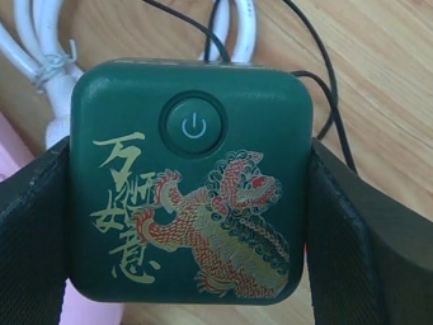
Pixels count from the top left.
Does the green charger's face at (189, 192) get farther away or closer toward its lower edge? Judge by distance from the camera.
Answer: farther away
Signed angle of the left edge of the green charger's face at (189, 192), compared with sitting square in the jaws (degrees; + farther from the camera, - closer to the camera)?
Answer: -4
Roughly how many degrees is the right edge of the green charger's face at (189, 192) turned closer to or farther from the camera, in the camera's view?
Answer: 1° farther from the camera
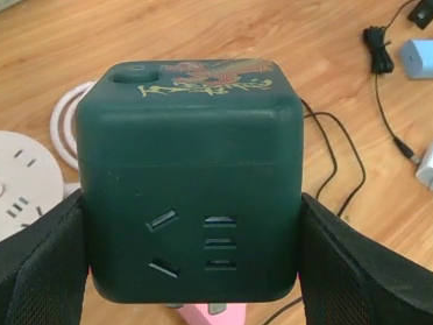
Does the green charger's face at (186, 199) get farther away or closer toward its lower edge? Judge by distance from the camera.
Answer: farther away
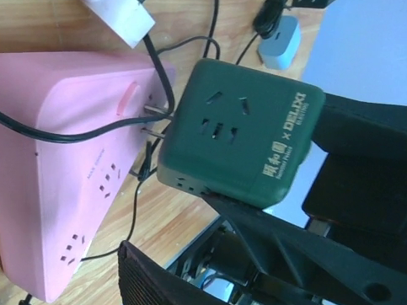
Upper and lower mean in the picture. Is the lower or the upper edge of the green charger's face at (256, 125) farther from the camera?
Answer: the upper edge
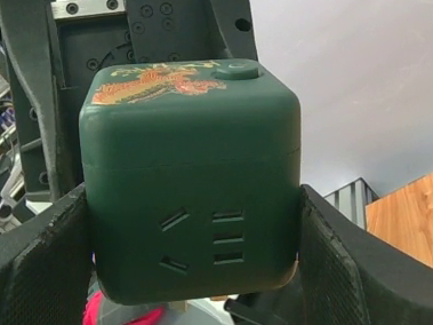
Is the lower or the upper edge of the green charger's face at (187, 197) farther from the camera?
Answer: the lower edge
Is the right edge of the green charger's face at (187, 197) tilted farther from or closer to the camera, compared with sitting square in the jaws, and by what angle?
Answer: 6° farther from the camera
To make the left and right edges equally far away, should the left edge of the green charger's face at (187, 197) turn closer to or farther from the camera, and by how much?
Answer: turn it 3° farther from the camera
